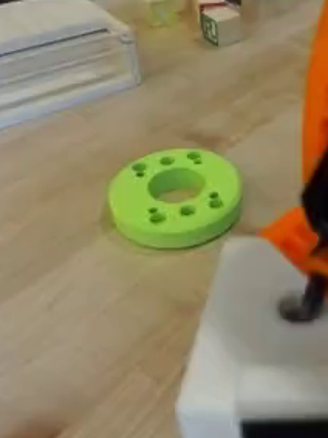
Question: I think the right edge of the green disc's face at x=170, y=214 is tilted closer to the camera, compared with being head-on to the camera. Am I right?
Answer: Yes.

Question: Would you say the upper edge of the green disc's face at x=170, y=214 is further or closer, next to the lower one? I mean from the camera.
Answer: Further.

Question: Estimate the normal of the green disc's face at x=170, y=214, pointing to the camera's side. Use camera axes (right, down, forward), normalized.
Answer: x=-0.13, y=-0.71, z=-0.70

